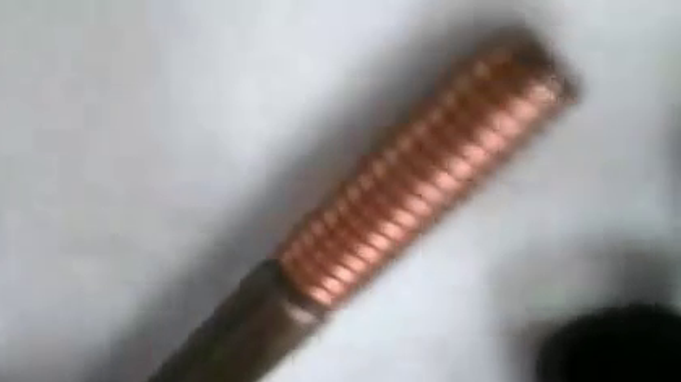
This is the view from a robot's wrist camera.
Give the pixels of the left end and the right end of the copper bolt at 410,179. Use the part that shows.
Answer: 293,285 and 549,55
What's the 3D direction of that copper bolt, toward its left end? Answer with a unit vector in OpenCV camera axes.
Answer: [-0.69, 0.66, 0.30]
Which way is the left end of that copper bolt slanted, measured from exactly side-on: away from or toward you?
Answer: away
